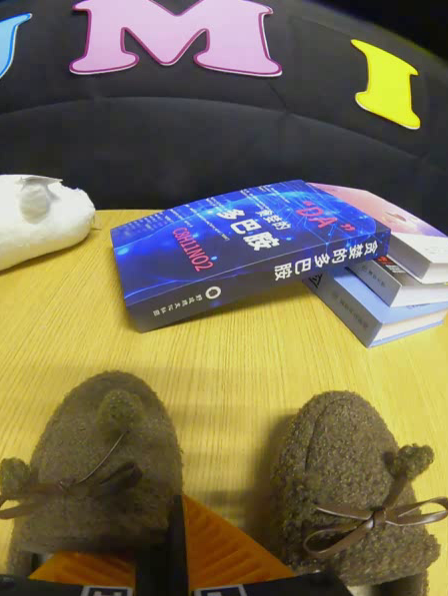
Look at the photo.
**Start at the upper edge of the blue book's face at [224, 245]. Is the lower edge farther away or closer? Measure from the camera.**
Closer

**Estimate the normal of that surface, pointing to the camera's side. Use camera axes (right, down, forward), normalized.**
(-0.14, -0.71, -0.69)

